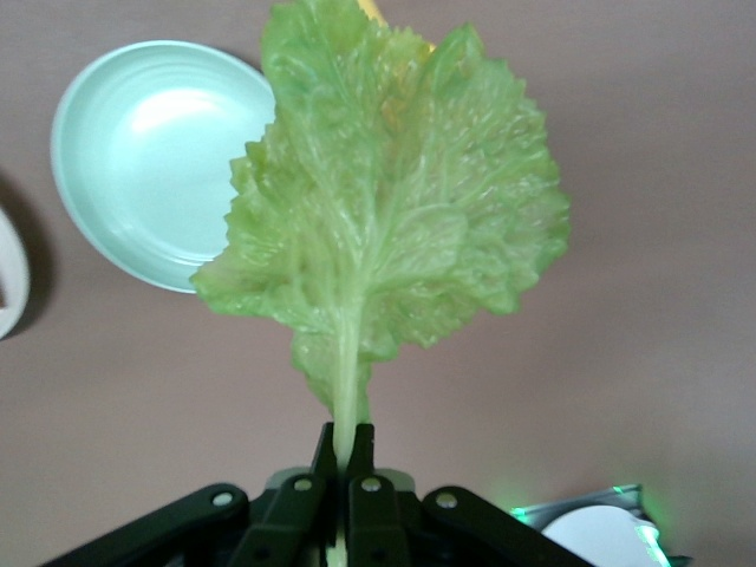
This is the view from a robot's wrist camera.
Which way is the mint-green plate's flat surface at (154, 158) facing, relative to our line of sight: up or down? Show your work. Normal (right, down, forward): [0.09, 0.44, -0.89]
Result: down
